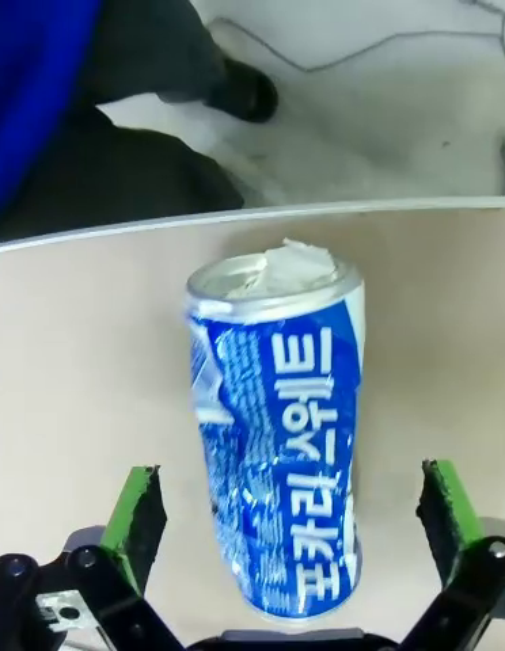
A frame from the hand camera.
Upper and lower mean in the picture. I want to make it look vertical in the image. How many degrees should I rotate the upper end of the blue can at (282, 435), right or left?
turn it 2° right

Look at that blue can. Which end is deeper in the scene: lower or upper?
lower

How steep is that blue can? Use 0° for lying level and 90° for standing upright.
1°

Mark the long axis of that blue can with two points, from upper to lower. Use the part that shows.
(277, 252) and (288, 619)

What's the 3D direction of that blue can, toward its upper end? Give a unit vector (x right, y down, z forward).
(-0.05, -0.93, -0.37)

